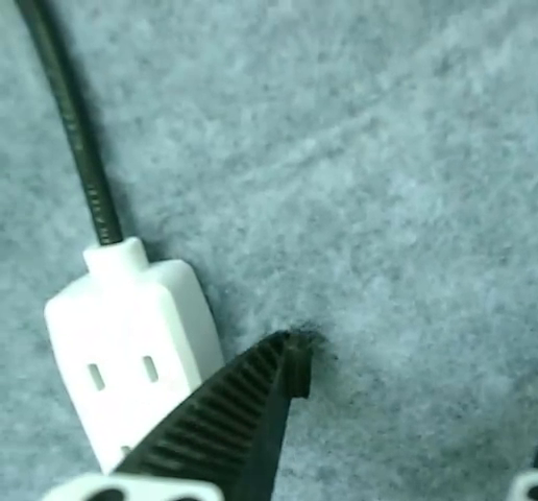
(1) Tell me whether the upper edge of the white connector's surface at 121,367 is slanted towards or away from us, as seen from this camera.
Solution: Towards us.
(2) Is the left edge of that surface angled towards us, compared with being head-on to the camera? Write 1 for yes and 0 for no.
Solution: 0
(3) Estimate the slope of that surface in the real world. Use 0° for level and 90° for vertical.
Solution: 2 degrees.
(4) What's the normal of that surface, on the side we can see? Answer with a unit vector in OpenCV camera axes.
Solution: [-0.16, 0.36, -0.92]
